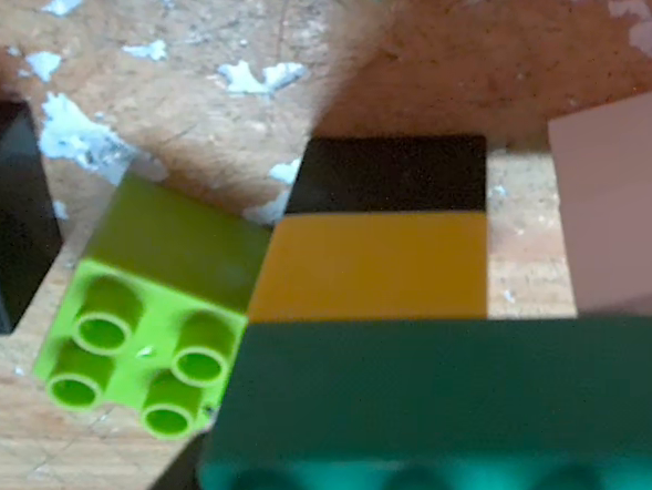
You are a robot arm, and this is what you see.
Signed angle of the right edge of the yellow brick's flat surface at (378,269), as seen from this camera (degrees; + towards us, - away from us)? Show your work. Normal (right, down, forward): x=-0.13, y=-0.73, z=-0.67
Result: 7
